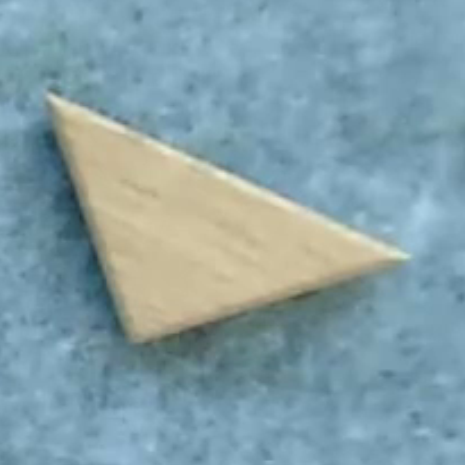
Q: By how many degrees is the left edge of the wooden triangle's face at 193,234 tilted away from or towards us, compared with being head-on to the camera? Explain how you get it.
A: Normal (right, down, forward): [0.13, -0.16, -0.98]
Result: Towards by 6 deg
